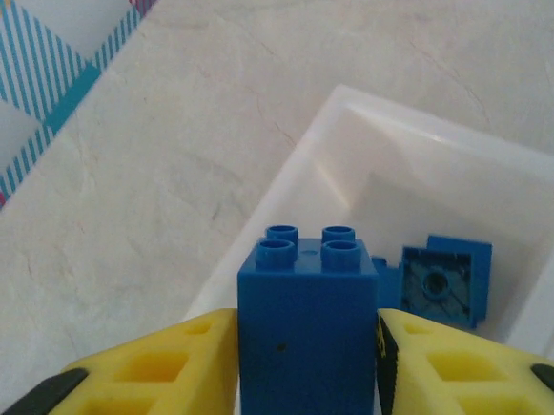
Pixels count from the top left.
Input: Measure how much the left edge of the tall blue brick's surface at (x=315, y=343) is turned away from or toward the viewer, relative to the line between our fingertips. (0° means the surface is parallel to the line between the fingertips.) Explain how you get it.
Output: Normal (right, down, forward): x=-0.12, y=0.15, z=-0.98
Line between the fingertips: x=1.00, y=-0.01, z=-0.08
Result: 3 degrees away from the viewer
